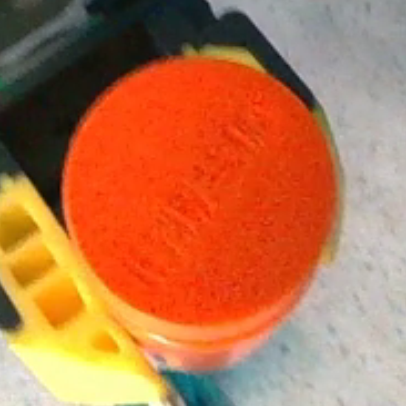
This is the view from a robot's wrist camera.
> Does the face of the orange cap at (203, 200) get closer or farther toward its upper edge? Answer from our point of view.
farther
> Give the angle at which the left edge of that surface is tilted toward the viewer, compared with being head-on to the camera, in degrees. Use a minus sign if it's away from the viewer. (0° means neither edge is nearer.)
0
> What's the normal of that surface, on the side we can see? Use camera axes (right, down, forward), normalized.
(0.00, -0.24, -0.97)
